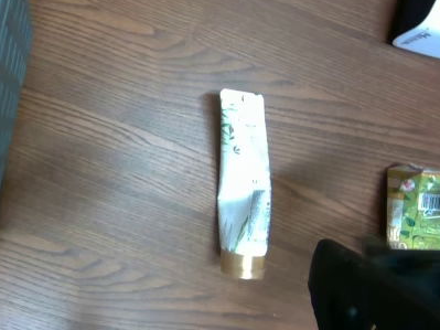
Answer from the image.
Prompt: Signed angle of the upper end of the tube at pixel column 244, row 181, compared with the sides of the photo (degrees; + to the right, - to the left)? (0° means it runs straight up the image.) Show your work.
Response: Ends: upper column 243, row 89; lower column 244, row 278
Result: 0

